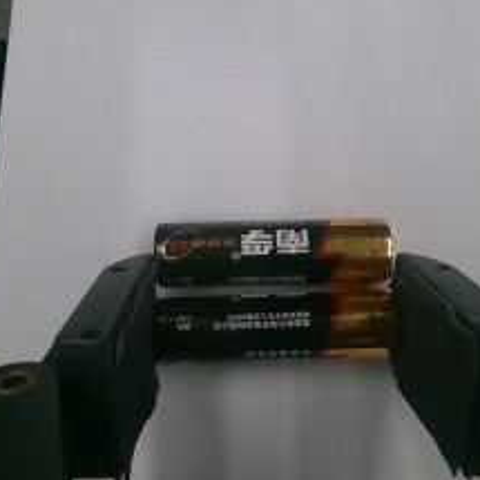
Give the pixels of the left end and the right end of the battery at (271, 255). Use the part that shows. (155, 258) and (392, 251)
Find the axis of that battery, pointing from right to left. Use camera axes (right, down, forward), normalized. (-1.00, 0.03, -0.01)
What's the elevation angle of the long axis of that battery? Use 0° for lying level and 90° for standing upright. 1°
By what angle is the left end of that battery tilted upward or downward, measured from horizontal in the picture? 2° downward
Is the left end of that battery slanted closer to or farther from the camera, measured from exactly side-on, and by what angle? 5° closer to the camera
